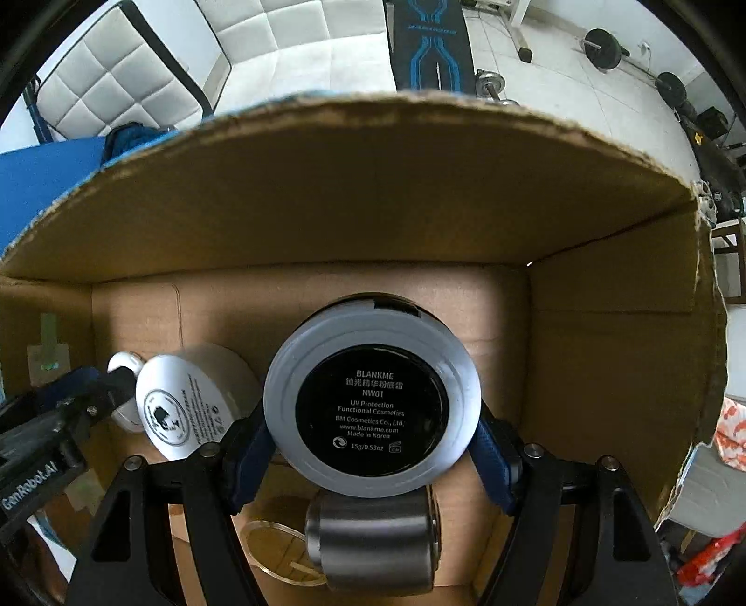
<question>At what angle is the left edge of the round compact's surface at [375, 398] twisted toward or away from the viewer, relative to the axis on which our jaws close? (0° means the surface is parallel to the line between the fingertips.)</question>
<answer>1 deg away</answer>
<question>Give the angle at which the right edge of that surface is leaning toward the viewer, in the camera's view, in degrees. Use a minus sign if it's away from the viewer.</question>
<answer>0</answer>
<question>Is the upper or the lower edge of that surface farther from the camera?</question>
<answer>lower</answer>
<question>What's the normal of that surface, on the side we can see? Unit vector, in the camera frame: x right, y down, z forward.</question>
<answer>[-0.01, 0.08, -1.00]</answer>
